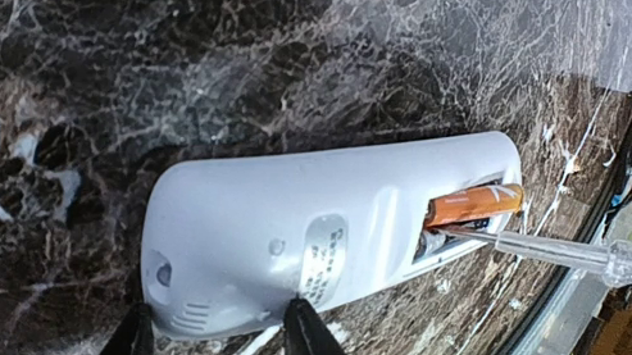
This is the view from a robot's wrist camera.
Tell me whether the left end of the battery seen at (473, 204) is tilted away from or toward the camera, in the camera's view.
Toward
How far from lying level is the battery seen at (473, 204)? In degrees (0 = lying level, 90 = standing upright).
10°
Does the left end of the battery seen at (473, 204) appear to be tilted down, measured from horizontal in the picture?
Yes
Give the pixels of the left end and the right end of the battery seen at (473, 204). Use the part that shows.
(423, 214) and (523, 193)
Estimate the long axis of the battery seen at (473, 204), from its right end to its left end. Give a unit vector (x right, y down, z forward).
(-0.87, 0.05, -0.49)
